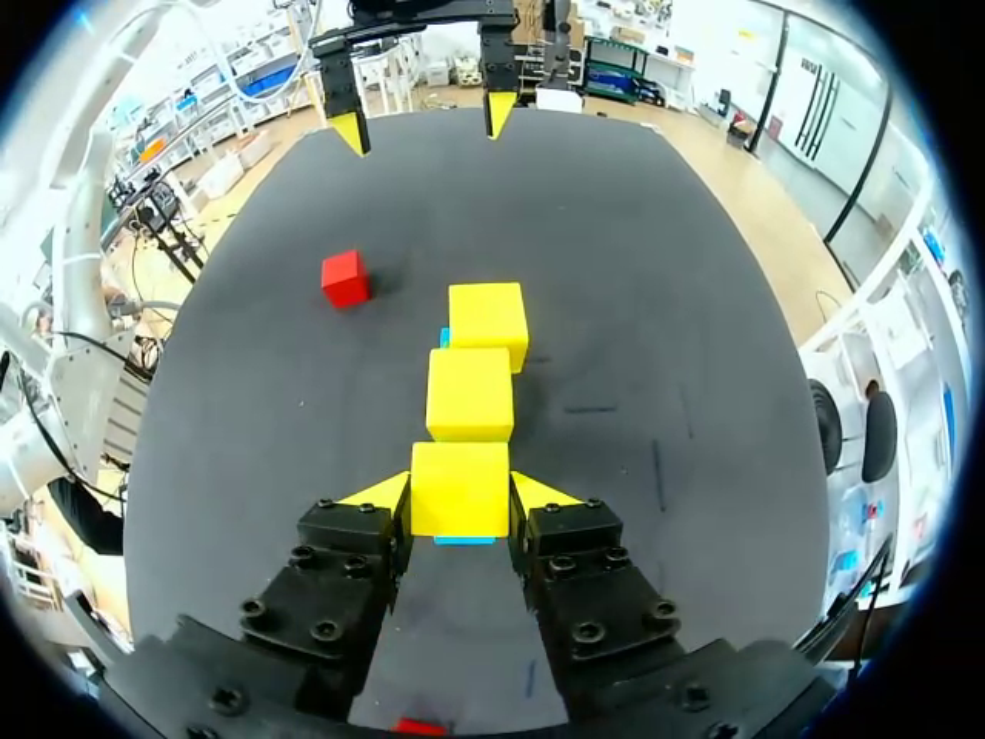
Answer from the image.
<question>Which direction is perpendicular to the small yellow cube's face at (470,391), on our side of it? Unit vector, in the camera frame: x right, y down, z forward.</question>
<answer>(0.03, -0.44, -0.90)</answer>
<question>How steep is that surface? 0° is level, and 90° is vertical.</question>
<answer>1°</answer>
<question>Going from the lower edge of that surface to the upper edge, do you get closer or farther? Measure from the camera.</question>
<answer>farther</answer>
